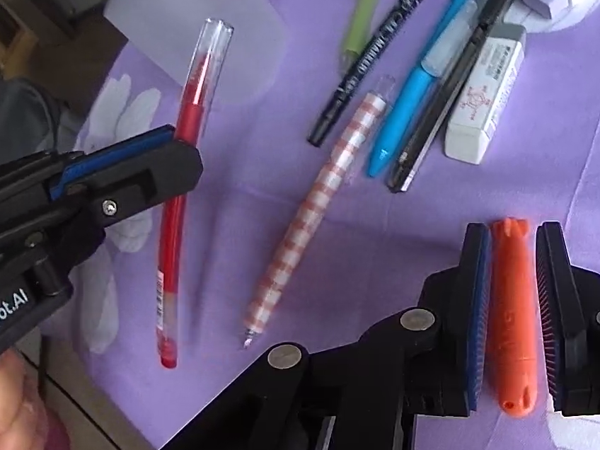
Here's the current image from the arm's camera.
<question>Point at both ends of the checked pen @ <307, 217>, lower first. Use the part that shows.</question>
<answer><243, 345> and <382, 92></answer>
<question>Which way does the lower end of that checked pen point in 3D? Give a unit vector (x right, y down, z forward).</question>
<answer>(-0.50, 0.86, 0.11)</answer>
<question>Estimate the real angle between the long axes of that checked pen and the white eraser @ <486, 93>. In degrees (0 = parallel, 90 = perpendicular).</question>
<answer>7 degrees</answer>
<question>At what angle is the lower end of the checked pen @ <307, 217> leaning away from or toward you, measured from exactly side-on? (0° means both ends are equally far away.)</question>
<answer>away by 6 degrees</answer>
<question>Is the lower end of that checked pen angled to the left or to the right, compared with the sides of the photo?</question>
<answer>left</answer>
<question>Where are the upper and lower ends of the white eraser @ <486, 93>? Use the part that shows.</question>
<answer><515, 25> and <457, 161></answer>
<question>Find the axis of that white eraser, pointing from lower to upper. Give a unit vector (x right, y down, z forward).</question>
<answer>(0.42, -0.91, -0.03)</answer>
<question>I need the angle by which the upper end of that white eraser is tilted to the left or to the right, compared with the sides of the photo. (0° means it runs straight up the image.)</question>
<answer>right by 23 degrees</answer>
